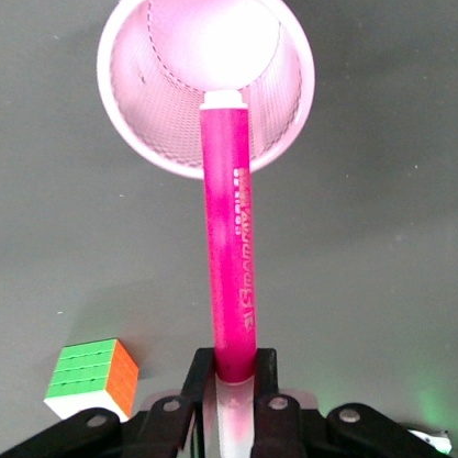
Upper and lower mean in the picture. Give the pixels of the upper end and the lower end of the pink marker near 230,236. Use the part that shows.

225,91 and 235,382

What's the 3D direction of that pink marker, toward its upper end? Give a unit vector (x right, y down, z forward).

x=-0.03, y=-0.97, z=-0.25

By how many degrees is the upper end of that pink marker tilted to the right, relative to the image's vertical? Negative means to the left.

-2

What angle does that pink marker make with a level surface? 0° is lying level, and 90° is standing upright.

25°.

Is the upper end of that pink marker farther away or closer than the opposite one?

Closer.

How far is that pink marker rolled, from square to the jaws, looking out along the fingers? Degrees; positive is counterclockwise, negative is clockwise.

0

